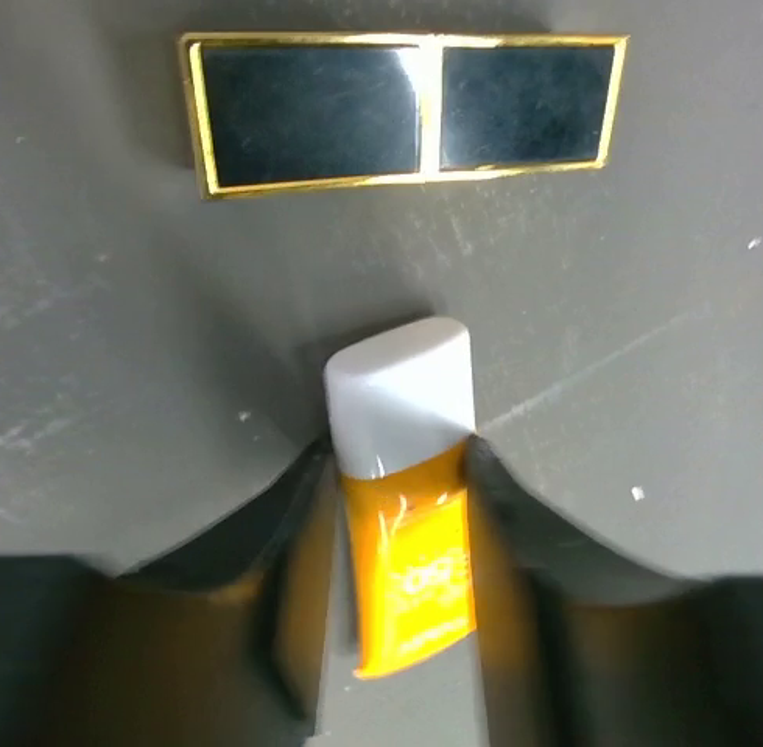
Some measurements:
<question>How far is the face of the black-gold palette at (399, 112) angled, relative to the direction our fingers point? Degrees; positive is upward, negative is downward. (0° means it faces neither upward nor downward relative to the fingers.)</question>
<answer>18</answer>
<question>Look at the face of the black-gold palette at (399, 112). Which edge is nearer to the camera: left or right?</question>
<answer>left</answer>
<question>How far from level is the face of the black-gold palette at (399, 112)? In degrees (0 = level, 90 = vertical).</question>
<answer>0 deg</answer>
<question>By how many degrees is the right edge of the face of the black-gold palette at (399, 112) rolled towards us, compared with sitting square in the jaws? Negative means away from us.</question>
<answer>-23</answer>
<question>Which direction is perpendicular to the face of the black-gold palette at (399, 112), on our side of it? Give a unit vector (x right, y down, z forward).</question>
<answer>(0.35, 0.48, -0.80)</answer>
